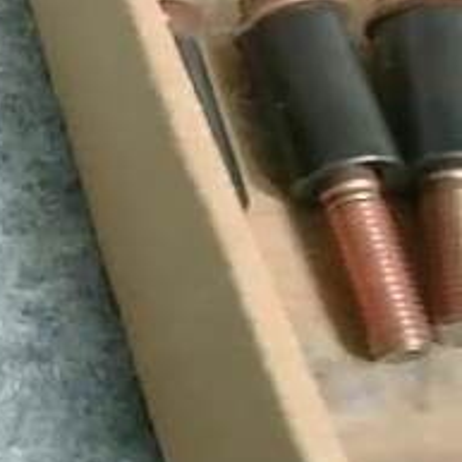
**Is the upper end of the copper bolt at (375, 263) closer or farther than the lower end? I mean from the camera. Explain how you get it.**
Ends: upper (343, 170); lower (408, 359)
Axis, lower to upper (right, down, forward): [-0.21, -0.90, 0.39]
Result: Farther.

